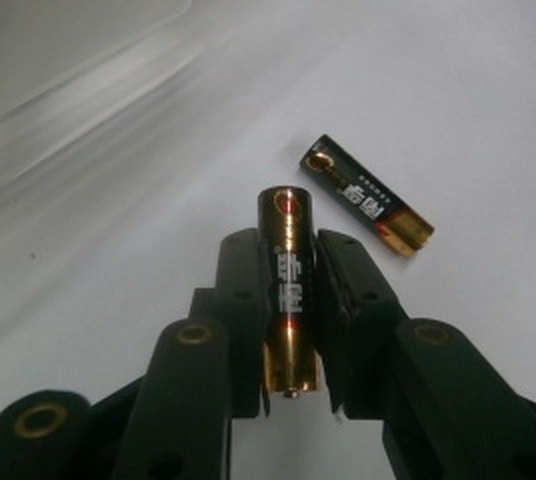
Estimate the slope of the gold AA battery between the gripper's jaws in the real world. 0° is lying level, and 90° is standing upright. 0 degrees
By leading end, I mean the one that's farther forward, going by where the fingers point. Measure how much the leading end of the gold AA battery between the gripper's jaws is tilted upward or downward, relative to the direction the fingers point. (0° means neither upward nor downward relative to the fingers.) upward by 52 degrees
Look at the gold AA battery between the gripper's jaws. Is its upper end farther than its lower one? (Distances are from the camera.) yes
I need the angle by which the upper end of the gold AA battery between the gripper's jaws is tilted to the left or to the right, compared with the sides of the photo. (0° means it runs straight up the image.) to the left by 1 degree
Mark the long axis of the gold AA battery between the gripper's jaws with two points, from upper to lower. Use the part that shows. 288,186 and 290,397
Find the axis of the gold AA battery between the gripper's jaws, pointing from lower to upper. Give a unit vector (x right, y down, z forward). x=0.01, y=-0.93, z=0.36
